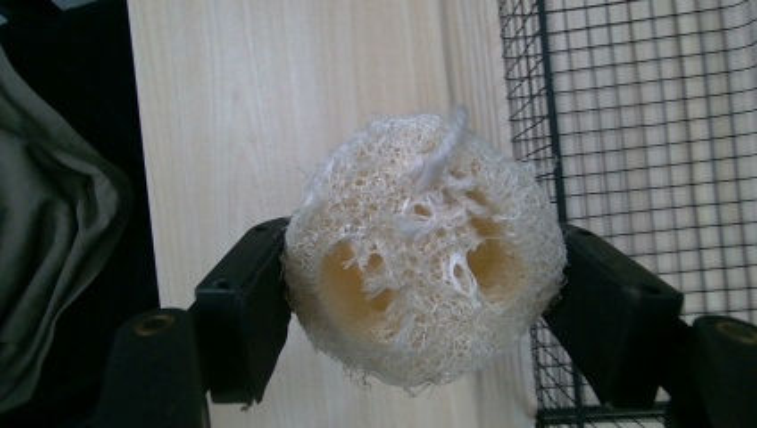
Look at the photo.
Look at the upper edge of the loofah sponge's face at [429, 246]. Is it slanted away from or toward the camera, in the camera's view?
toward
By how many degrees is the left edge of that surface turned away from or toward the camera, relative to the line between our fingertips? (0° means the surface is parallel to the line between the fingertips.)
4° away
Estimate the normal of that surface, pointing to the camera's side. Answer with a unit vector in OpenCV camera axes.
[-0.07, 0.30, -0.95]
